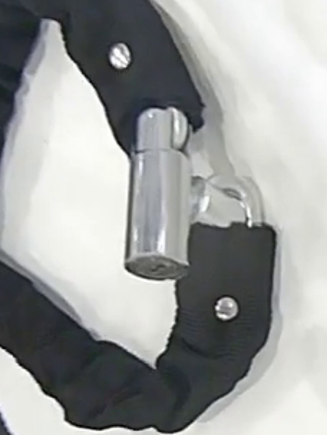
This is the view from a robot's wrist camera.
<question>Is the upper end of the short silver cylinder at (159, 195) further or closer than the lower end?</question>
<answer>further</answer>
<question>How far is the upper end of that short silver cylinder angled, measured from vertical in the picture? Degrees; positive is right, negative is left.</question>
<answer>4</answer>
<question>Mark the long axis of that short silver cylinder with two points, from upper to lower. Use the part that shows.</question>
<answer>(165, 108) and (154, 279)</answer>
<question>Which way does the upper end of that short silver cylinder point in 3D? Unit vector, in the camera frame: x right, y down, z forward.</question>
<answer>x=0.07, y=-0.88, z=0.47</answer>
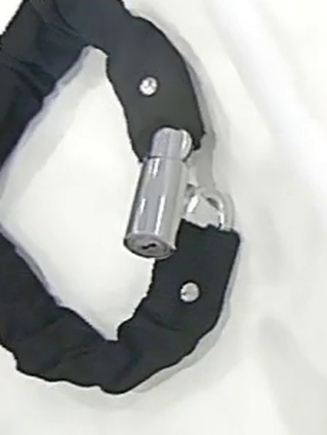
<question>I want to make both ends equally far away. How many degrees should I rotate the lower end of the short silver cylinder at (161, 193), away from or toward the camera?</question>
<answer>turn it away from the camera by 33 deg</answer>
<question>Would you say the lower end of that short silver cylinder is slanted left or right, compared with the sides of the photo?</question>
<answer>left</answer>
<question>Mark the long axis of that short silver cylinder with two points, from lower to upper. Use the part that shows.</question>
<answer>(146, 257) and (175, 128)</answer>
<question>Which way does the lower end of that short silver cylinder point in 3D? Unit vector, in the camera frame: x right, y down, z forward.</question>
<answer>x=-0.18, y=0.84, z=-0.51</answer>
